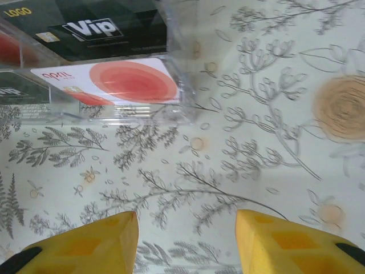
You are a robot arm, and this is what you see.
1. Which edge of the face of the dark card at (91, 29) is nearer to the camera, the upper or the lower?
Upper
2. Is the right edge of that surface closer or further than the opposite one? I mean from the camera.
Closer
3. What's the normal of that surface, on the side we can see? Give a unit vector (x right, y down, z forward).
x=-0.07, y=0.98, z=-0.20
